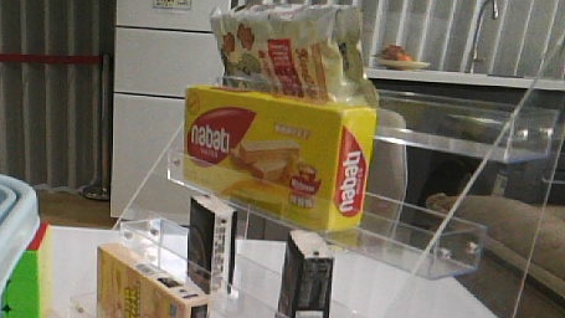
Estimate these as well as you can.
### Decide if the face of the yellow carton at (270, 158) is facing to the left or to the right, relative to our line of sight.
Left.

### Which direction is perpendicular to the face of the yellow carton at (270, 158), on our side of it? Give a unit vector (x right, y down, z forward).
(-0.73, 0.09, -0.68)

